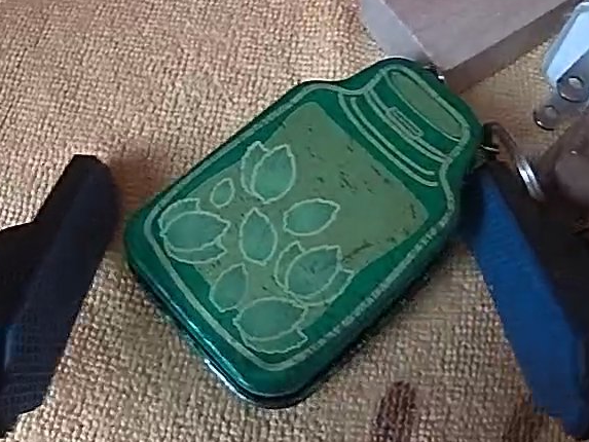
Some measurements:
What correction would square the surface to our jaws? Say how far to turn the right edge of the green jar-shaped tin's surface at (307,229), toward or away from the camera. 0 degrees
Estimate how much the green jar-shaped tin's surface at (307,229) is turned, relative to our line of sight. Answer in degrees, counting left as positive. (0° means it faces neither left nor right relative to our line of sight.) -3
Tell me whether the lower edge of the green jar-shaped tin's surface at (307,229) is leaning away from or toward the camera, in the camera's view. toward
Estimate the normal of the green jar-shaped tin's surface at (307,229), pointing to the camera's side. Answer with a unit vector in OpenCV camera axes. x=0.02, y=-0.29, z=-0.96
